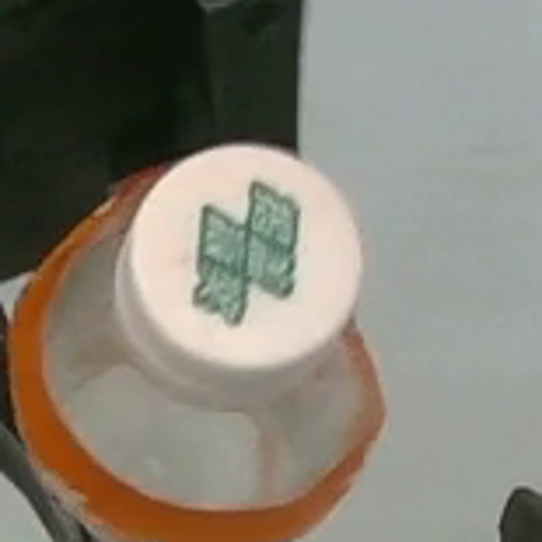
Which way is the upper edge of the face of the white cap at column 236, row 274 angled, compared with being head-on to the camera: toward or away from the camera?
away
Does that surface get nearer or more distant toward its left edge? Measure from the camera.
nearer
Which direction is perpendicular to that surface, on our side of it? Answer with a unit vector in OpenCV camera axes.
(0.20, -0.29, -0.94)
